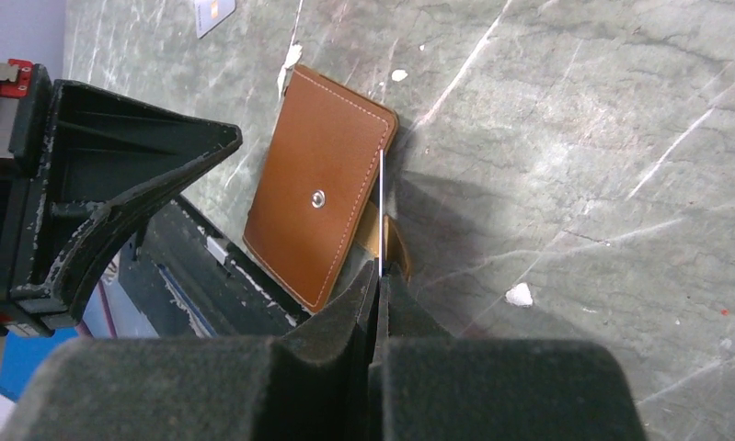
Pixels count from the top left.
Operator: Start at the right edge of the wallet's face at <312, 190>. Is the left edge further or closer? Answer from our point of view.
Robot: further
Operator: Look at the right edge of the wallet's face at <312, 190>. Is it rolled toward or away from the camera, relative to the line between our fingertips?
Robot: toward
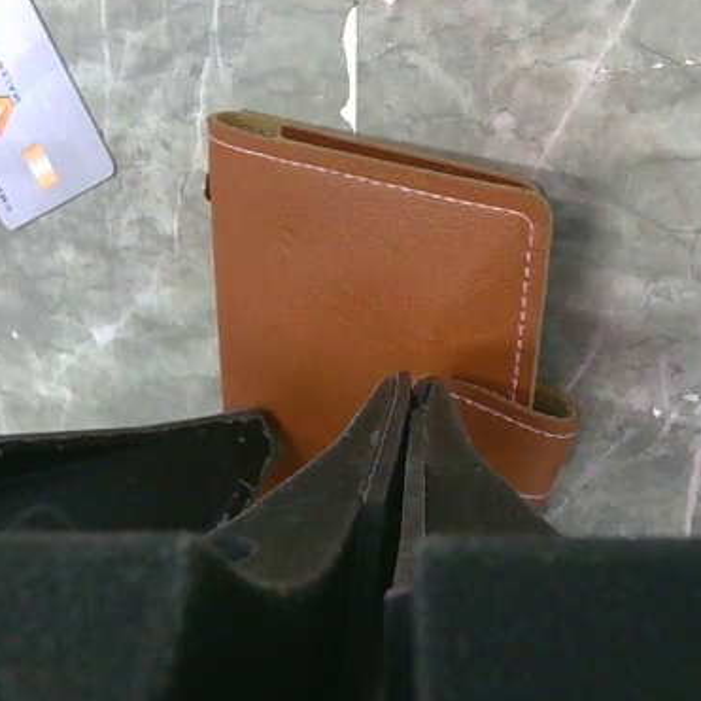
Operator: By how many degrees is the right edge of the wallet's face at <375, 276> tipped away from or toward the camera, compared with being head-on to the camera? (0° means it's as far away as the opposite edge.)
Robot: 32° toward
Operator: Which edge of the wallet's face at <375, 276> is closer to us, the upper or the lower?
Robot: upper
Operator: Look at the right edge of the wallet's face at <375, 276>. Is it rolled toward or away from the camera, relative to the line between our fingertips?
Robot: toward
